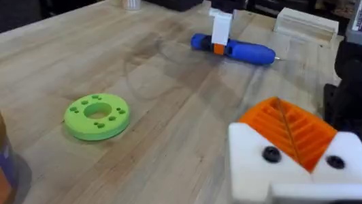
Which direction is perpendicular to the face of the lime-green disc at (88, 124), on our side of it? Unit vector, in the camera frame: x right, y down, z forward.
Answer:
[0.03, -0.75, -0.66]
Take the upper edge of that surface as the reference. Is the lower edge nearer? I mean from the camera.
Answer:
yes
